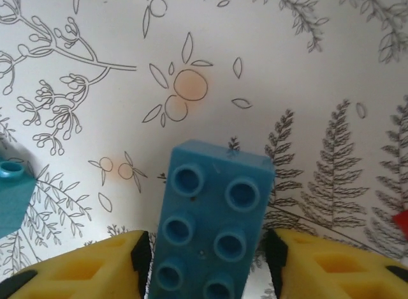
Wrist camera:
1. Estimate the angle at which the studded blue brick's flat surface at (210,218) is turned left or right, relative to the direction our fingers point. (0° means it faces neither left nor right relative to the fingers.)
Left by 10 degrees.
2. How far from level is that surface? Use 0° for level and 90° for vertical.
3 degrees.
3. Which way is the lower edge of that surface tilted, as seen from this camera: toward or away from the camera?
Away.
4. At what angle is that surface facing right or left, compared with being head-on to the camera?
Left by 9 degrees.
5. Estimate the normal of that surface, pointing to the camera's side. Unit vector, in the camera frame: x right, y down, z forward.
(-0.16, 0.15, -0.97)
